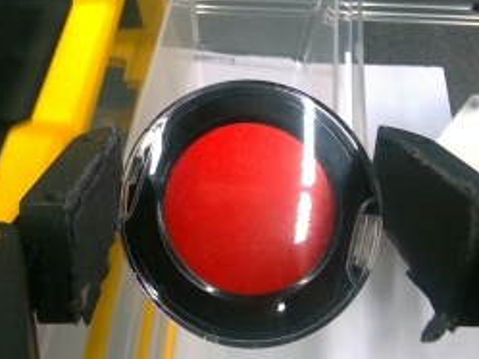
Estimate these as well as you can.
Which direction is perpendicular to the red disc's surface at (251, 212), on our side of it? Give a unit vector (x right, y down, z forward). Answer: x=0.03, y=-0.02, z=-1.00
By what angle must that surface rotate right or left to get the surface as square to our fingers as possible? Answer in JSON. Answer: {"turn": "right", "degrees": 2}
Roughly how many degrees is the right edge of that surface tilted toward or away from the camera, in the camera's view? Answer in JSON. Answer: {"direction": "away", "degrees": 3}
